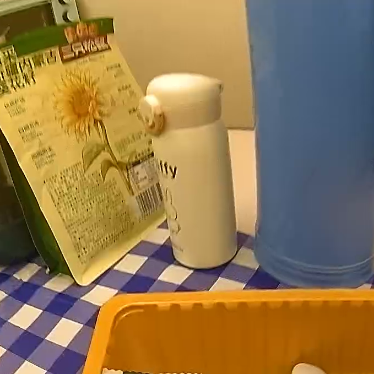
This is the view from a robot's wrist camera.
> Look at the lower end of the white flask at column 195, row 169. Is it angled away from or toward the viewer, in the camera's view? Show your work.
Ends: lower column 208, row 268; upper column 179, row 72
Axis, upper to lower (right, down, forward): (0.13, 0.89, 0.45)
Result: Away from the viewer.
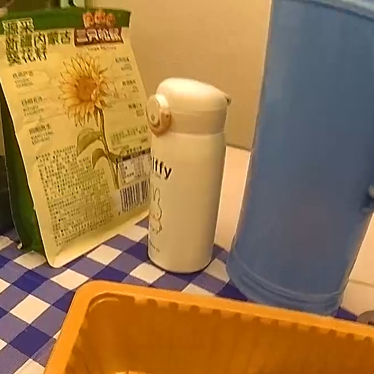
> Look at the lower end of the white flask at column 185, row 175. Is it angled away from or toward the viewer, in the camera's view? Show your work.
Ends: lower column 179, row 272; upper column 189, row 79
Axis, upper to lower (right, down, forward): (-0.07, 0.90, 0.43)
Result: Away from the viewer.
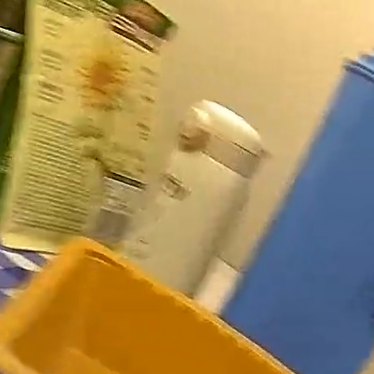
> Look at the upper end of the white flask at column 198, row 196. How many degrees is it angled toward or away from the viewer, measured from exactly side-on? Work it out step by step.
Ends: upper column 235, row 112; lower column 157, row 281
Axis, lower to upper (right, down, forward): (0.46, -0.88, -0.14)
Result: 8° toward the viewer.
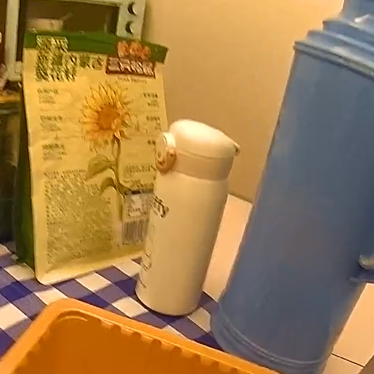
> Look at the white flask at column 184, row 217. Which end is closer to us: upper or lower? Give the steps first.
Ends: upper column 203, row 123; lower column 162, row 312
Axis, lower to upper (right, down, forward): (0.20, -0.92, -0.33)
Result: The upper end.
